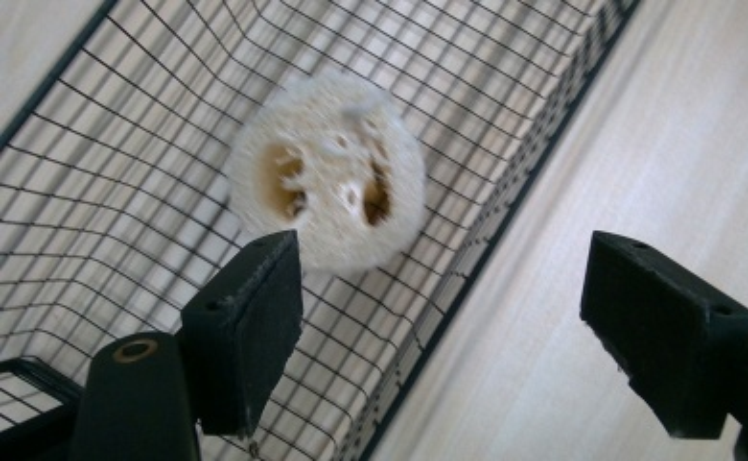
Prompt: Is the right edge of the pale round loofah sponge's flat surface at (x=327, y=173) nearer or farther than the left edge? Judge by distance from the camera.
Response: nearer

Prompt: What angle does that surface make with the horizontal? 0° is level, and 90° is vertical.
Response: 16°

